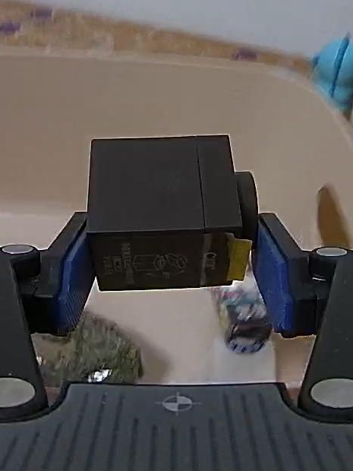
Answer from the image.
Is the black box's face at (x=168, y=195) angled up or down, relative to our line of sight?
Up
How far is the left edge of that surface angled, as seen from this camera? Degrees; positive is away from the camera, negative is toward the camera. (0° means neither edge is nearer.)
-1
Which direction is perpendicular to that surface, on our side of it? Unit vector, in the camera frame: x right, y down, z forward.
(0.02, -0.60, -0.80)
